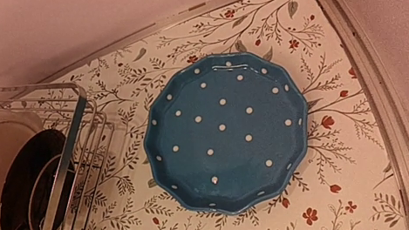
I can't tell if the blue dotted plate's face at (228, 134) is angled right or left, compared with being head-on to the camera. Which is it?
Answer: left
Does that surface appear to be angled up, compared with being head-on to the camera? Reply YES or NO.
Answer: YES
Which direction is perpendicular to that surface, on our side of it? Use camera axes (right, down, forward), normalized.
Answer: x=-0.30, y=-0.38, z=-0.87
